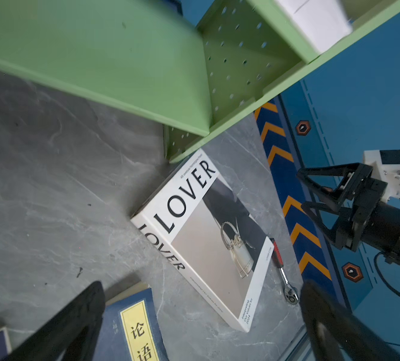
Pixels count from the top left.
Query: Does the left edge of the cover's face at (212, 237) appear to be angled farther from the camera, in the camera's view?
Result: no
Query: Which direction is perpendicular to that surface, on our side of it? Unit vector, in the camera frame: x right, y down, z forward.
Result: (0.61, -0.29, -0.74)
